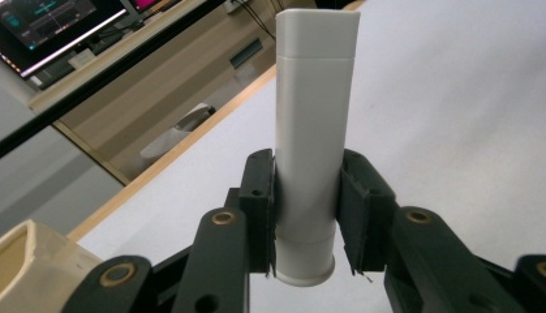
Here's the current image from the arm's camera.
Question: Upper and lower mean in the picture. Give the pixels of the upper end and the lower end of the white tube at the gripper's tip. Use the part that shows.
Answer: 317,9 and 301,285

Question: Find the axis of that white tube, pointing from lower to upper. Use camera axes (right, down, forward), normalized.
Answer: (0.02, -0.95, -0.30)

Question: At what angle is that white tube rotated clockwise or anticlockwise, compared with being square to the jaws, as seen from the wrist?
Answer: 1° clockwise

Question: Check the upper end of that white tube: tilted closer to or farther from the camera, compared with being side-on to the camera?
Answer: closer

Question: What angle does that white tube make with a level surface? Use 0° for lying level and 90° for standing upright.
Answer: 55°

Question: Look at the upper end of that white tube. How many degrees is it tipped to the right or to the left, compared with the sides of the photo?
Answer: 3° right

